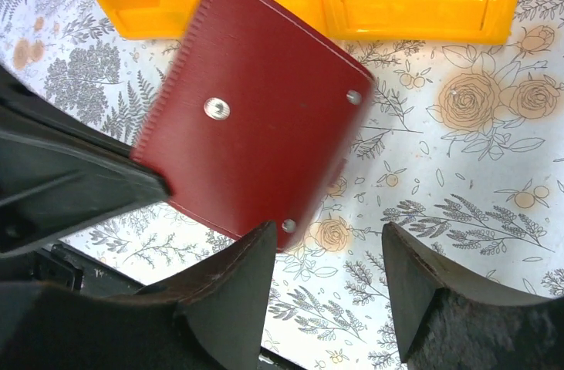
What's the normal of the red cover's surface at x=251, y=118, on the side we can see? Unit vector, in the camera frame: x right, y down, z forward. [0.02, 0.21, -0.98]
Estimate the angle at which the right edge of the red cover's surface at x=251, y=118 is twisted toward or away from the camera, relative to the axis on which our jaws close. 9 degrees away
